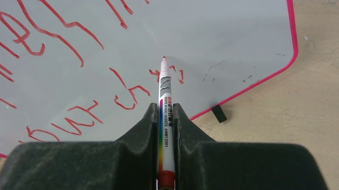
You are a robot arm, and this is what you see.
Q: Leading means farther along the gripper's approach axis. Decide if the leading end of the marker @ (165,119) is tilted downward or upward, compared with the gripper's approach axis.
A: down
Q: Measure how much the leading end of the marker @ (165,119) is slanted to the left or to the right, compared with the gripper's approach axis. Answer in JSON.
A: {"direction": "left", "degrees": 1}
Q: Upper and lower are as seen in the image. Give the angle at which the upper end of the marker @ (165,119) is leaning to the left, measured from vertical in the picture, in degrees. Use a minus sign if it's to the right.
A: 1
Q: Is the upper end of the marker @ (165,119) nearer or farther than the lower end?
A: farther
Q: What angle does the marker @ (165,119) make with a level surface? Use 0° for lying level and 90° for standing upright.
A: 33 degrees
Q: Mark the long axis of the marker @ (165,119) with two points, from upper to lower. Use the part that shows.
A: (164,56) and (166,189)
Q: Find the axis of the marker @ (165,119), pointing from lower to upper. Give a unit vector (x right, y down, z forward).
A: x=-0.03, y=-0.57, z=0.82
